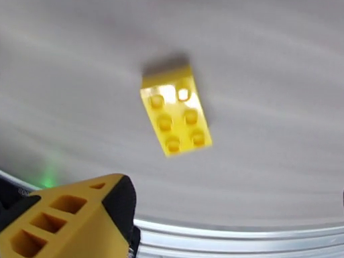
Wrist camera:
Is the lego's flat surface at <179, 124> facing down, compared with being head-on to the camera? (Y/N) Y
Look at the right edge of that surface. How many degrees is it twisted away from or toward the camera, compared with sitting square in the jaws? away by 16 deg
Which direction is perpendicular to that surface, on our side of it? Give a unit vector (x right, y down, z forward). [0.11, 0.51, -0.85]
